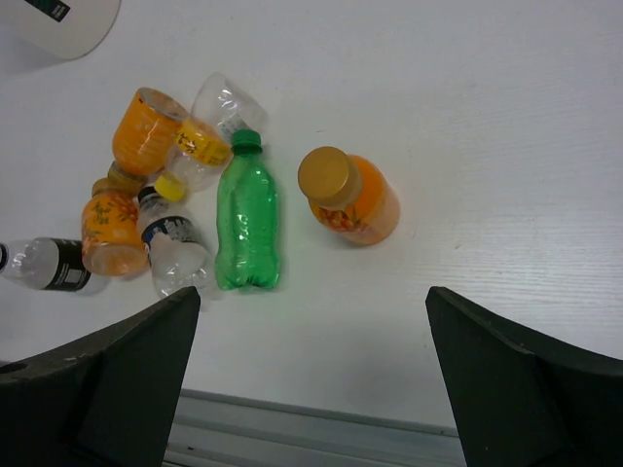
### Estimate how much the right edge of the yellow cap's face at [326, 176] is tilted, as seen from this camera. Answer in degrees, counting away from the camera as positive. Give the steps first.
Normal (right, down, forward): x=-0.41, y=-0.14, z=-0.90
Result: -23

